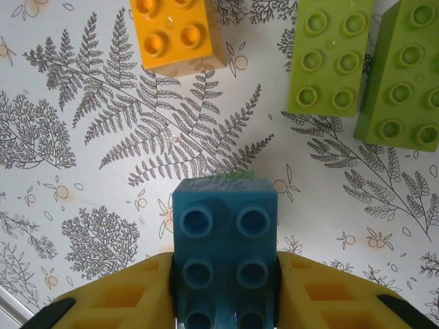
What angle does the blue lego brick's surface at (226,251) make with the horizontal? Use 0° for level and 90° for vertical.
9°
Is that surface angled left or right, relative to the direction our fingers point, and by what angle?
Left by 2°
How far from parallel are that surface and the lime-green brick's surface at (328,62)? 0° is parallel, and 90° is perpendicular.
9°
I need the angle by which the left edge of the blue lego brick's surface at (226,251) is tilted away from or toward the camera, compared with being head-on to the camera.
Away by 1°
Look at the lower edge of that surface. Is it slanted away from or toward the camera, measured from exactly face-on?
Away
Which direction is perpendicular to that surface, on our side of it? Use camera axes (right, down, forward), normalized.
(-0.04, 0.10, -0.99)
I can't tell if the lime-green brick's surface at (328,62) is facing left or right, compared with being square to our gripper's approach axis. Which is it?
Left
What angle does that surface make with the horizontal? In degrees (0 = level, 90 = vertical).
0°
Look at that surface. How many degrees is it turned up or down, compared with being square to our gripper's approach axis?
Up by 13°
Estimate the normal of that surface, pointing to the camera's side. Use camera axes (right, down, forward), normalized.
(-0.17, 0.20, -0.96)
